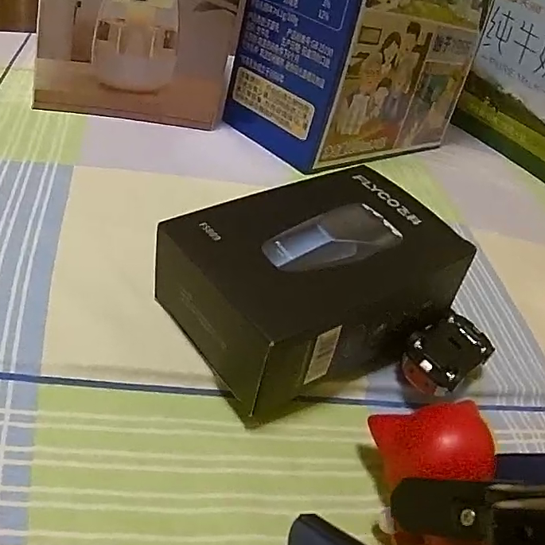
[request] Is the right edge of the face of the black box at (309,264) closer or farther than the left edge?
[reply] farther
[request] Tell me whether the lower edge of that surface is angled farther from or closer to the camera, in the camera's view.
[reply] closer
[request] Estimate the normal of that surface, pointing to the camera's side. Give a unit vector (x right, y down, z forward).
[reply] x=0.17, y=-0.74, z=-0.66
